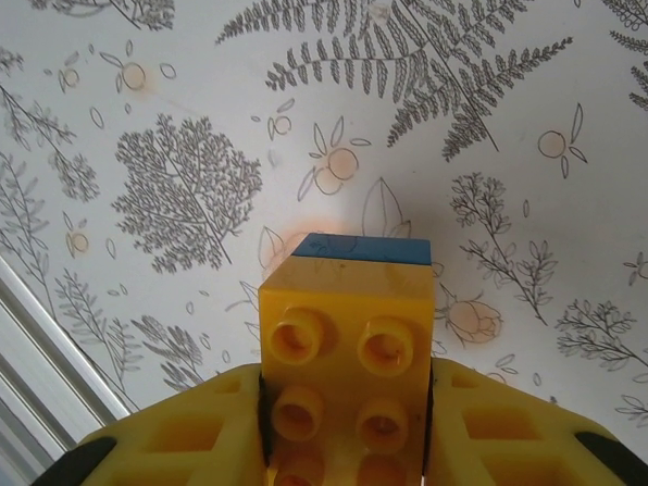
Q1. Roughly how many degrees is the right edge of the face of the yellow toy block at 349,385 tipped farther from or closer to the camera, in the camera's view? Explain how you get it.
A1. Normal (right, down, forward): (-0.17, 0.19, -0.97)
Result: closer by 7°

